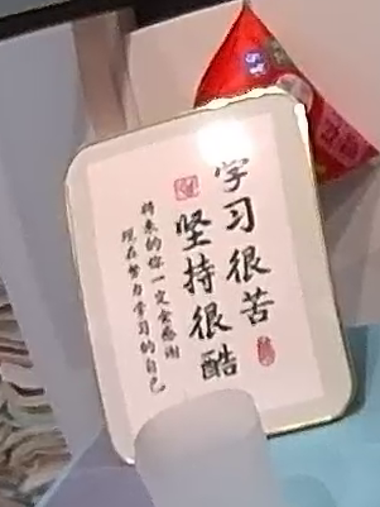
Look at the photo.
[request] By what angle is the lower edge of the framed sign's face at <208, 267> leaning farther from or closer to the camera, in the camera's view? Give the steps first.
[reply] Normal (right, down, forward): x=-0.30, y=-0.12, z=-0.95
Result: 6° closer
